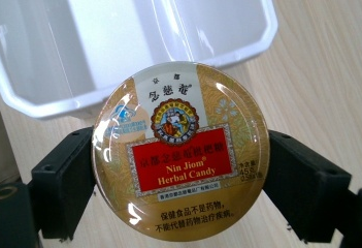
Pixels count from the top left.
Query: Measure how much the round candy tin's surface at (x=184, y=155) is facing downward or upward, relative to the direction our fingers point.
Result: Upward by 18°.
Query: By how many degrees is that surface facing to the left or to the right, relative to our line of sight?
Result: To the right by 10°.
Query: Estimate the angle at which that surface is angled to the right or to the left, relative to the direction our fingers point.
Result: To the right by 2°.
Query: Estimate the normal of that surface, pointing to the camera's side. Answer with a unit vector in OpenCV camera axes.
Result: (0.15, 0.01, -0.99)
